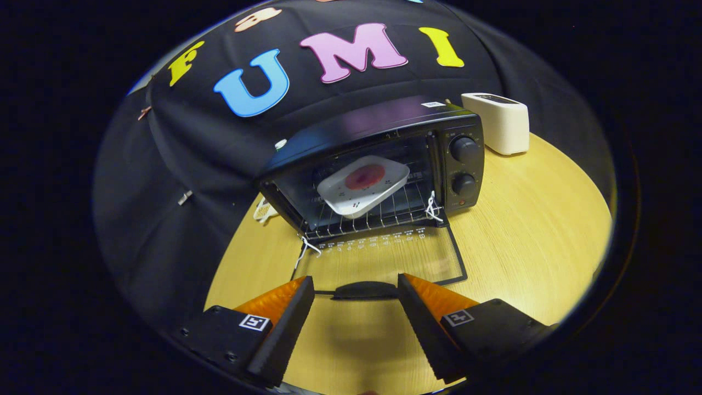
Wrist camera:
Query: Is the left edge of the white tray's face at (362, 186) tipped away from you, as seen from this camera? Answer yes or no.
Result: yes
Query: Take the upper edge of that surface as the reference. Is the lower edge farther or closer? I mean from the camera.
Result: closer
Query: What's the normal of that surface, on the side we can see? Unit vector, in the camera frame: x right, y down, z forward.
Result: x=-0.37, y=-0.68, z=-0.63
